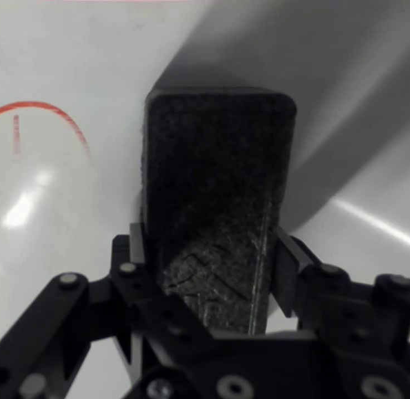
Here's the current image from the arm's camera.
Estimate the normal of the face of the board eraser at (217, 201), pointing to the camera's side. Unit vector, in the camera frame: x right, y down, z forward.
[0.19, 0.28, -0.94]
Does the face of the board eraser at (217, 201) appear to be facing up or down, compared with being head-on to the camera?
Down
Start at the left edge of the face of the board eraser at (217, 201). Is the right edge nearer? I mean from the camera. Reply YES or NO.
NO
